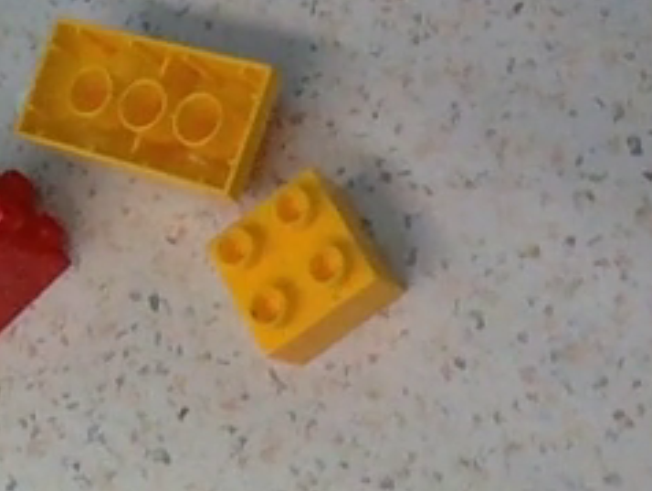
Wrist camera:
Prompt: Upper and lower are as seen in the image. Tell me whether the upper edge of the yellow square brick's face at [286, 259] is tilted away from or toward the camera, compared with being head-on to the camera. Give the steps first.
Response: Normal (right, down, forward): (-0.40, -0.20, -0.90)
Result: away

